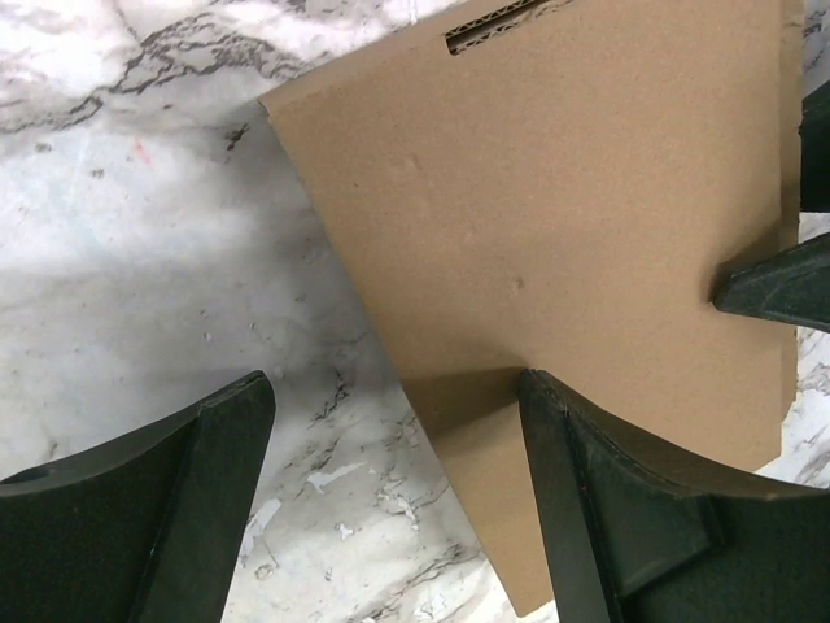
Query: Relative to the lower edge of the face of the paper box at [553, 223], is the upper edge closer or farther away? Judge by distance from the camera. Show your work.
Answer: Normal (right, down, forward): x=0.30, y=0.37, z=-0.88
Result: Closer.
